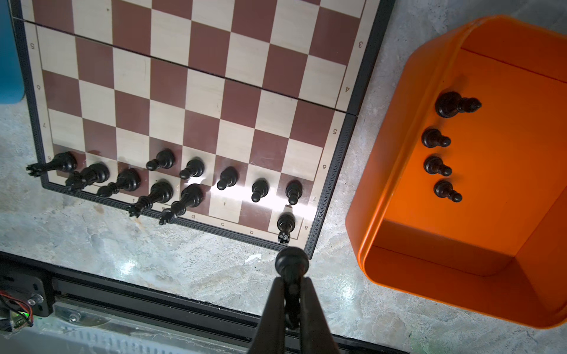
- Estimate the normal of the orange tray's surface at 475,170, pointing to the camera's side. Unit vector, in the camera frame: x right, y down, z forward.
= (-0.09, 0.32, -0.94)
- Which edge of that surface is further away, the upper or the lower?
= Lower.
